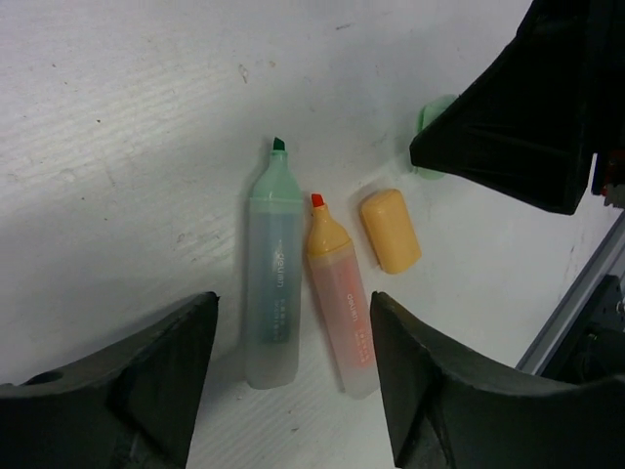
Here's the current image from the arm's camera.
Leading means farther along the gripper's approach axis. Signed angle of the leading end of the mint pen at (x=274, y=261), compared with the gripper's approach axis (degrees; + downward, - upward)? -41
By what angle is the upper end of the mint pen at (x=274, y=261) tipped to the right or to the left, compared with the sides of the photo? to the right by 2 degrees
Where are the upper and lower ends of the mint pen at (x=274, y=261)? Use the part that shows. (x=279, y=138) and (x=270, y=388)
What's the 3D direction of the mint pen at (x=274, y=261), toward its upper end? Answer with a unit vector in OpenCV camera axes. [0.04, -1.00, 0.03]
